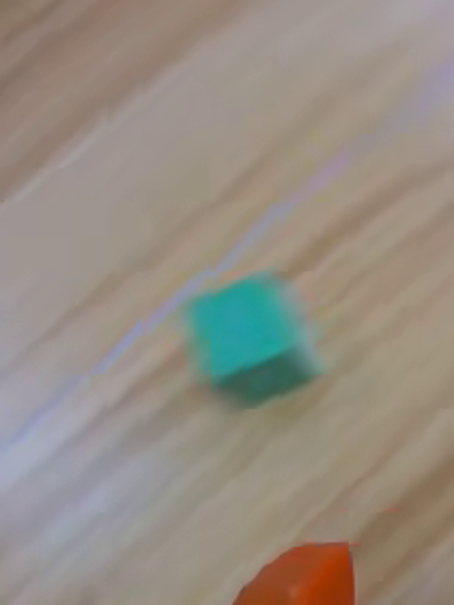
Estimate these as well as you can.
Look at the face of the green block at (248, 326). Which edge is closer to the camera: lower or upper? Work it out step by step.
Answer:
Normal (right, down, forward): [-0.35, -0.38, -0.85]
Result: Lower
